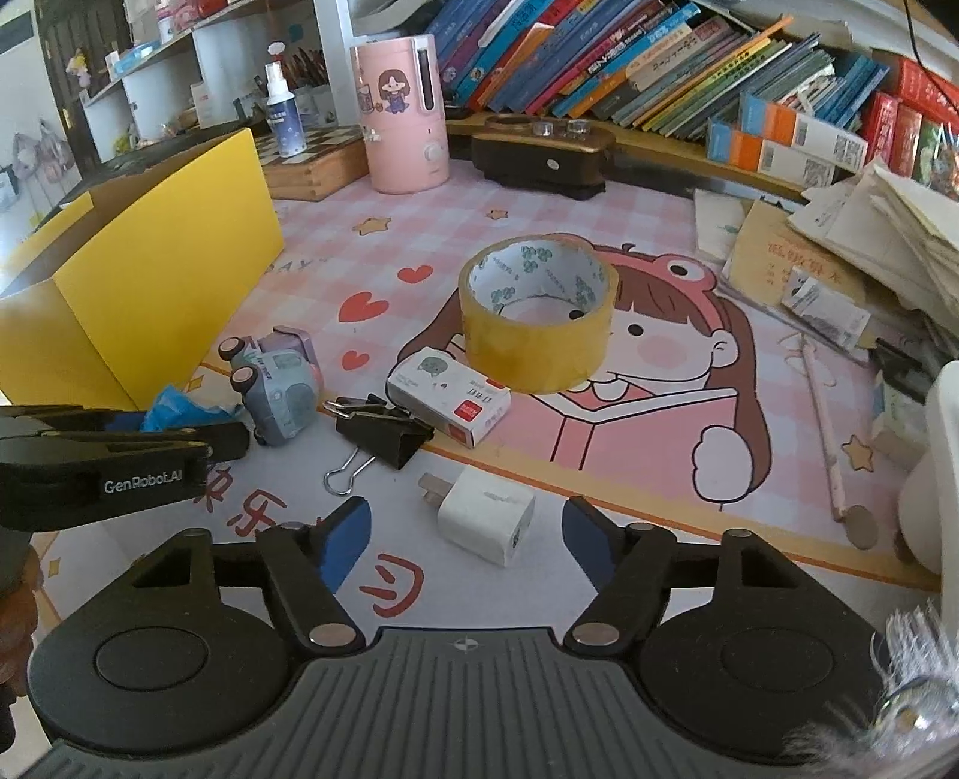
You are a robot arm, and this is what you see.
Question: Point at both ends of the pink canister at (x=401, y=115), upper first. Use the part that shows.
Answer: (x=394, y=38) and (x=410, y=192)

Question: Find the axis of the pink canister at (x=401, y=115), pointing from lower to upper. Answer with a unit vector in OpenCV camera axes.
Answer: x=-0.02, y=-0.68, z=-0.73

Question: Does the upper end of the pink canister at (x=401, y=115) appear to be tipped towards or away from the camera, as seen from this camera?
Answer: Towards the camera.

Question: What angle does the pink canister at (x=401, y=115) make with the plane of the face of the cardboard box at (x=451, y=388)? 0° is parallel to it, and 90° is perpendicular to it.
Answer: 87°.

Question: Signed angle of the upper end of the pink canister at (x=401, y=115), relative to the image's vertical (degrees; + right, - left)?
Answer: -6

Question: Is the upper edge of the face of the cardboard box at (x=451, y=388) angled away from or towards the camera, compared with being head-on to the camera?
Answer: Away from the camera.

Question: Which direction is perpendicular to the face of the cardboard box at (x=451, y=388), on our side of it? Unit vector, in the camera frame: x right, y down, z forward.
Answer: x=-0.06, y=-0.67, z=-0.74

